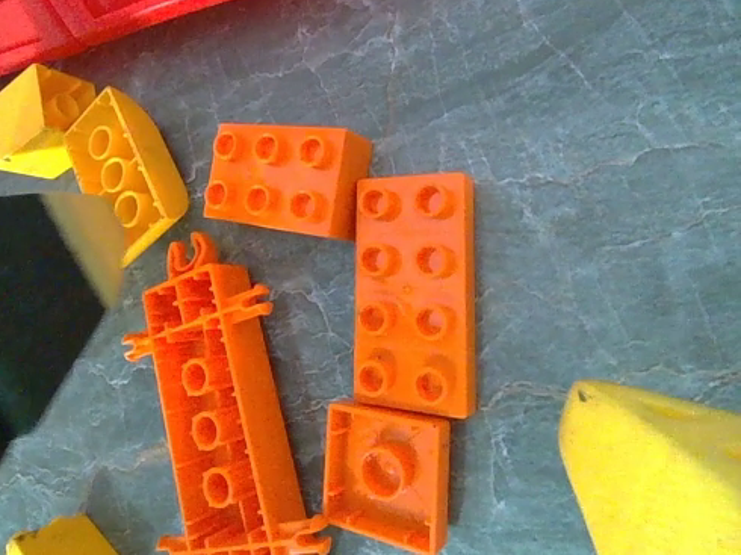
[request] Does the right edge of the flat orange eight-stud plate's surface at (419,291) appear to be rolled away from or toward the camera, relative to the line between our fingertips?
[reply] toward
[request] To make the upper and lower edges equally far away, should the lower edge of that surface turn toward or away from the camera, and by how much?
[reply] turn it 2° away from the camera
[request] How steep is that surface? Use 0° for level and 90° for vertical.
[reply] 3°
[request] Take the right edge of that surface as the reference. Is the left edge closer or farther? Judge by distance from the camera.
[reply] farther
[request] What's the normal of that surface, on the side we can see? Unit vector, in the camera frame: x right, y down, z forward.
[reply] (-0.39, -0.06, -0.92)
